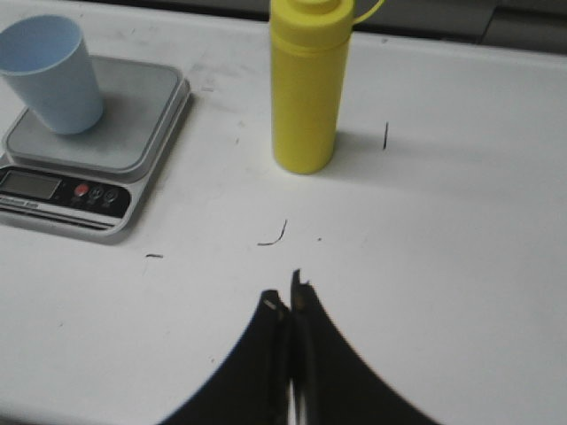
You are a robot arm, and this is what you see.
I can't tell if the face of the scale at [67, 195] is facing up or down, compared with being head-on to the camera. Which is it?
Up
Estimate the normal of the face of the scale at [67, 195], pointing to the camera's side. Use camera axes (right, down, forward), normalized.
[-0.02, -0.44, -0.90]
